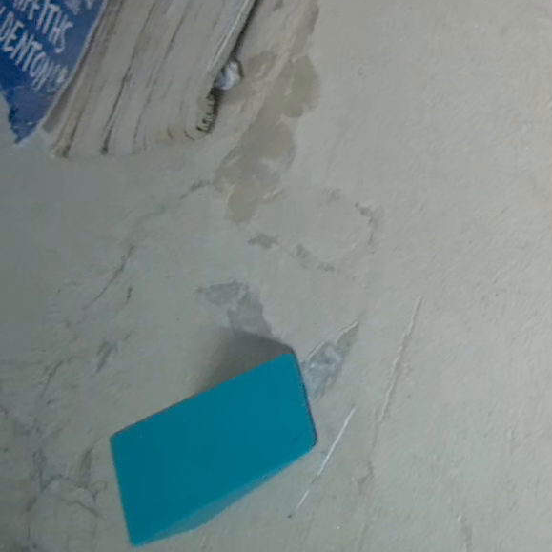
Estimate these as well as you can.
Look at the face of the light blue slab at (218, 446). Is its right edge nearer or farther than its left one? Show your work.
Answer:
Normal (right, down, forward): (-0.27, -0.17, -0.95)
Result: nearer
